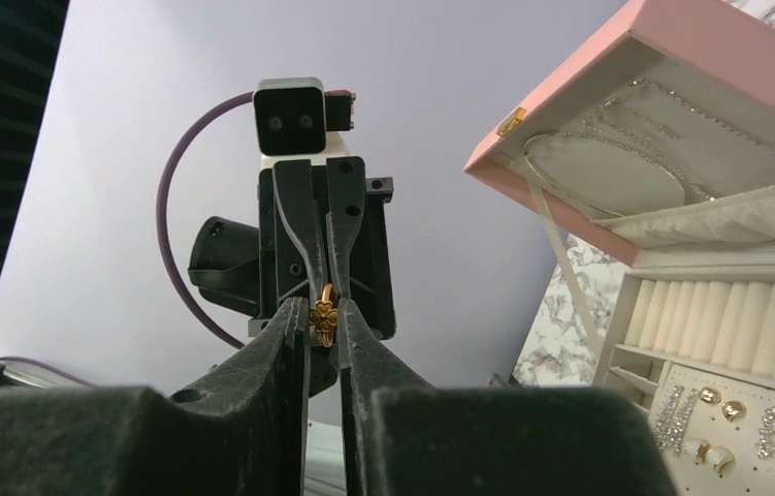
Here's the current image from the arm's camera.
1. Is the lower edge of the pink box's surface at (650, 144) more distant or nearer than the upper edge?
more distant
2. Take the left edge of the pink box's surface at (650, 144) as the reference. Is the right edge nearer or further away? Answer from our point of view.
nearer
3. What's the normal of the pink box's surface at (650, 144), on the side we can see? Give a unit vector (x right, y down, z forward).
(-0.48, 0.87, -0.11)
